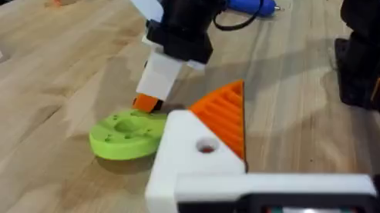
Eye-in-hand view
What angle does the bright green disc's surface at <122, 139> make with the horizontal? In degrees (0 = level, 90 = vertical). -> 17 degrees
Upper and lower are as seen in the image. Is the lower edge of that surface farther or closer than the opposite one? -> closer
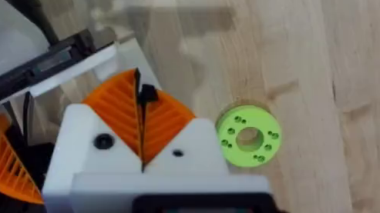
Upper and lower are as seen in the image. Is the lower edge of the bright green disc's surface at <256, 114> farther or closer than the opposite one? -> farther
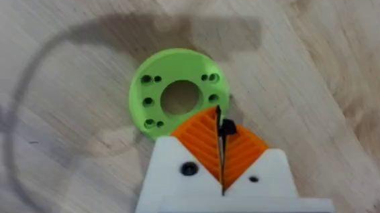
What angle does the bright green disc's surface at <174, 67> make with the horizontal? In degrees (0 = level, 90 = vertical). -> 0 degrees
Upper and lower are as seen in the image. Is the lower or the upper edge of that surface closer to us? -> upper
